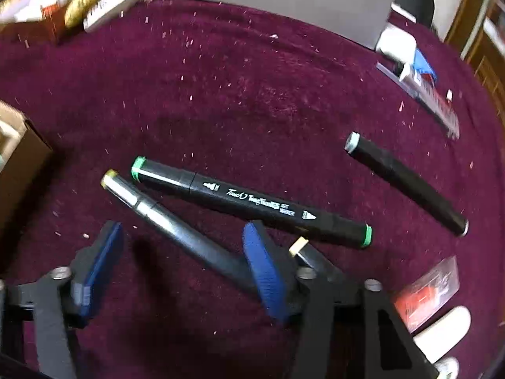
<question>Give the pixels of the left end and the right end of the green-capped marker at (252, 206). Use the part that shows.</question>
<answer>(131, 167) and (372, 241)</answer>
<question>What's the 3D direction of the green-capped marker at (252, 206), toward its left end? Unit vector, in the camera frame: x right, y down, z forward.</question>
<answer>[-0.95, -0.29, -0.08]</answer>
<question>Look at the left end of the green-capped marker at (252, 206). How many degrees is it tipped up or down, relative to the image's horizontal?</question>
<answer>Up by 17 degrees.</answer>
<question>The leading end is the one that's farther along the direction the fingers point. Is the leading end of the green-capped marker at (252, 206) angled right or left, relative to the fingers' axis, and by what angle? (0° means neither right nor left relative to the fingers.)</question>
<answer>Left by 73 degrees.</answer>
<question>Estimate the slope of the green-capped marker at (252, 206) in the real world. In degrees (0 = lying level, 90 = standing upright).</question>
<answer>2 degrees.</answer>
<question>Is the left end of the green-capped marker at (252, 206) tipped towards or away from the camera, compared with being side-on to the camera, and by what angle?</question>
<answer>Towards by 8 degrees.</answer>
